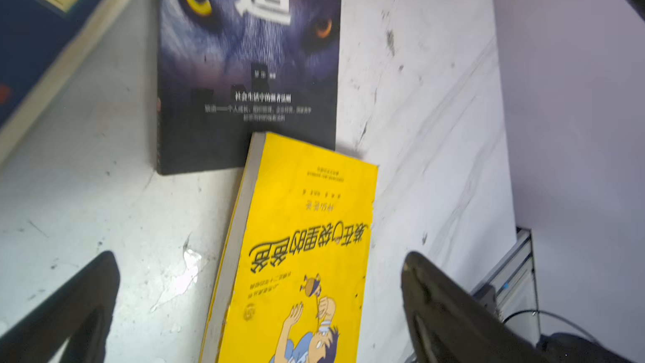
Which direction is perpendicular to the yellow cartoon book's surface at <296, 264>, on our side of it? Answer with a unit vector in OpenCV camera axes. [0.75, 0.19, -0.63]
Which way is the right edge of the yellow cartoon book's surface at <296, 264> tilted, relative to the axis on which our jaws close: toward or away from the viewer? Away
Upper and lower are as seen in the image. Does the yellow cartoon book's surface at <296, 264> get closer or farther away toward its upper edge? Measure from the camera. Closer
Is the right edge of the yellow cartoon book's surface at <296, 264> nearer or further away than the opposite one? Further away
